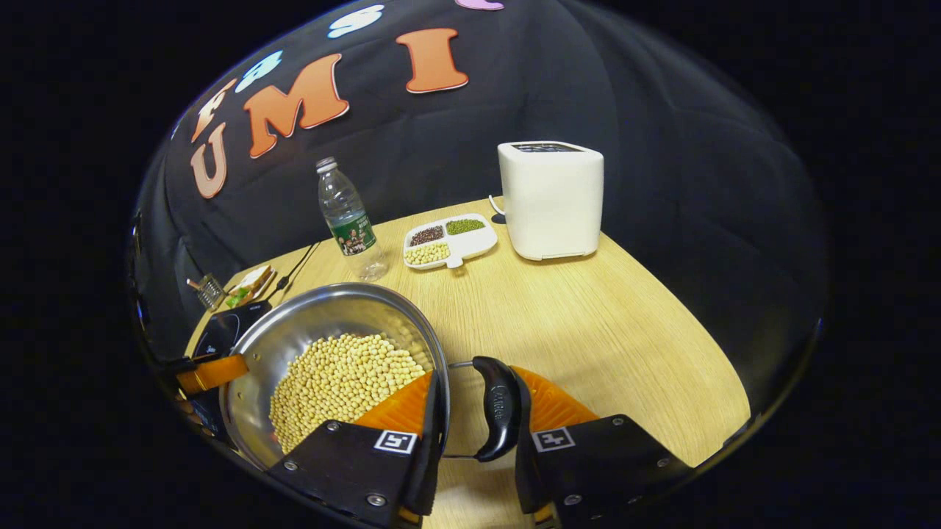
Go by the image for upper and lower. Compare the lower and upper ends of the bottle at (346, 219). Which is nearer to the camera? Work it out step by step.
Ends: lower (373, 280); upper (326, 158)
Axis, upper to lower (right, down, forward): [0.18, 0.85, 0.49]
Result: upper
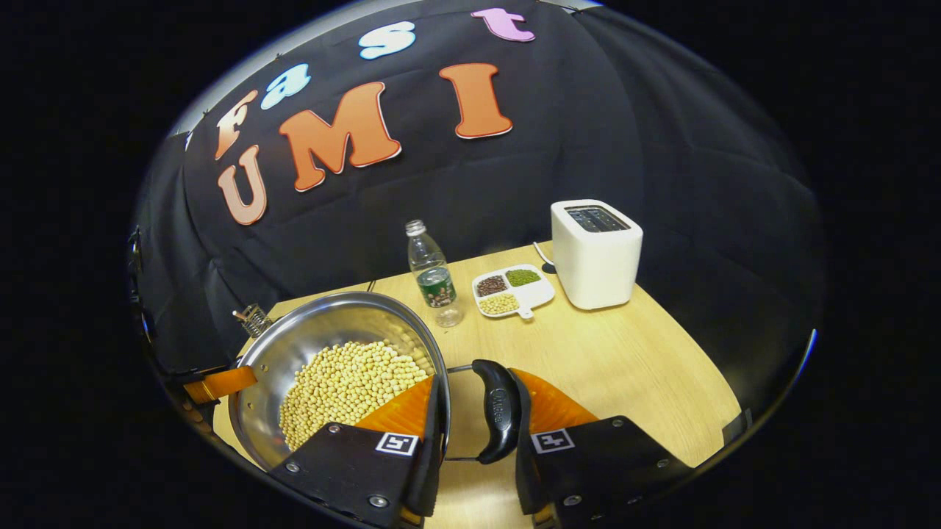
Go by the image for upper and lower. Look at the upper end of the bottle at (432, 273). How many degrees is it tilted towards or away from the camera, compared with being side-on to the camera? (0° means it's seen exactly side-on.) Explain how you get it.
Ends: upper (413, 220); lower (452, 326)
Axis, lower to upper (right, down, forward): [-0.22, -0.90, -0.38]
Result: towards by 24°
